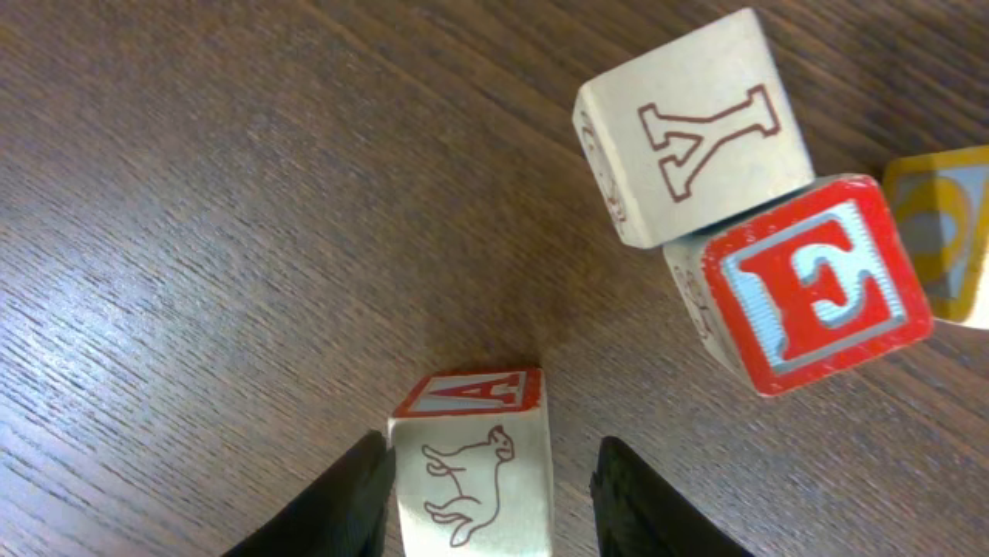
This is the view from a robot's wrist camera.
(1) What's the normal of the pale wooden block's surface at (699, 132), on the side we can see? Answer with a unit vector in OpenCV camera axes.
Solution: [-0.13, 0.13, -0.98]
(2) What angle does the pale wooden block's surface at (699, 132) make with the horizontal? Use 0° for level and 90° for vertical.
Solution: 1 degree.
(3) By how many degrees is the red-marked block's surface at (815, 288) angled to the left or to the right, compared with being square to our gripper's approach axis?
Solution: 8 degrees left.
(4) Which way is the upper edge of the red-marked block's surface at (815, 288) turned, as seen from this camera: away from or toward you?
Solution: Toward.
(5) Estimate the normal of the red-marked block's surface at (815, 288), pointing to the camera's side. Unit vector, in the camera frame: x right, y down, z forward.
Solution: [-0.12, 0.12, -0.99]
